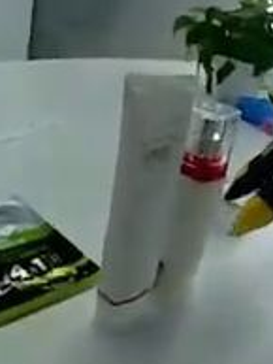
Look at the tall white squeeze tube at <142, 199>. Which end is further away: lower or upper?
Lower.
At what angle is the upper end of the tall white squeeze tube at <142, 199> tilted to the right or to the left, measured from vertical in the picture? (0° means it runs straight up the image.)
Right by 9°.
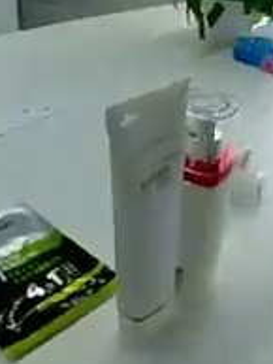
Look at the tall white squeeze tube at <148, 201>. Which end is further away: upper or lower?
Lower.
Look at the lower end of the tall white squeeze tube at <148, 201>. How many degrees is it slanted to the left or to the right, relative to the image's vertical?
0°.
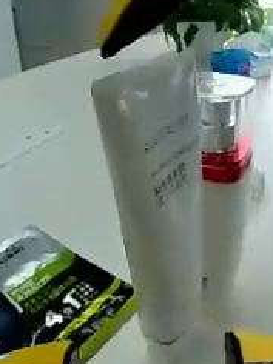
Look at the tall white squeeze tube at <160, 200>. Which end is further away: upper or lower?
Lower.
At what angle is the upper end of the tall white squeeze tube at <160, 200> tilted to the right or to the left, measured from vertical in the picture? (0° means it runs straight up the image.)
Left by 6°.
